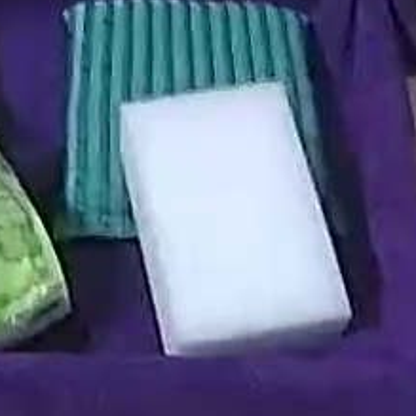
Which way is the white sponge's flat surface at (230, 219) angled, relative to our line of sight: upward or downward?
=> Up.
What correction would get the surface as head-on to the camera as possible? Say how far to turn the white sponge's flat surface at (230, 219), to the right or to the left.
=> Turn it 3° left.
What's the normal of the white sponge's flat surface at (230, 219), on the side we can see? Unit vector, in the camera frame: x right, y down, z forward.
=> [0.03, -0.48, -0.88]
